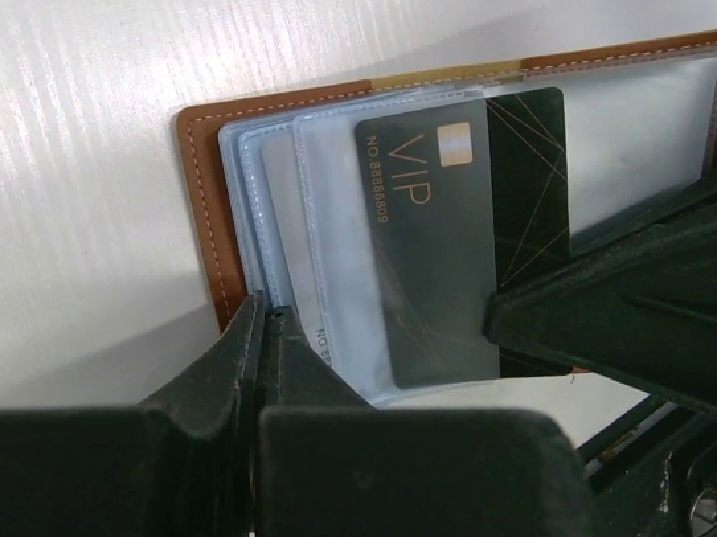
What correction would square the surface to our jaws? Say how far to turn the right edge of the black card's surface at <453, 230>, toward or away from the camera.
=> Turn it 3° away from the camera.
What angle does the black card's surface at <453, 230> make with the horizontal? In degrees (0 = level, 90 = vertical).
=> 31°.
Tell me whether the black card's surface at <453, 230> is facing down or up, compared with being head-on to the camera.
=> Down.
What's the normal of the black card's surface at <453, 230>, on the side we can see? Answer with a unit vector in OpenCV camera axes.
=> x=0.05, y=0.33, z=-0.94
